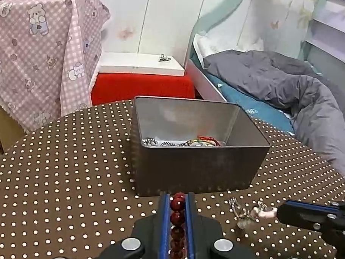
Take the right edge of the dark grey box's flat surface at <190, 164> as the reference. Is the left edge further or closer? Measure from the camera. Closer.
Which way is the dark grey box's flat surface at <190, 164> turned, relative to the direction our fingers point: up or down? Down.
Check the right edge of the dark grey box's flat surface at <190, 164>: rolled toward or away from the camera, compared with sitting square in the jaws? Away from the camera.
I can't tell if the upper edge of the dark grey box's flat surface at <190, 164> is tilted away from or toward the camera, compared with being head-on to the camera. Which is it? Toward the camera.
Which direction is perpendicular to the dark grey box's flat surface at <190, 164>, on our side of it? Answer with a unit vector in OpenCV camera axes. [0.20, 0.58, -0.79]
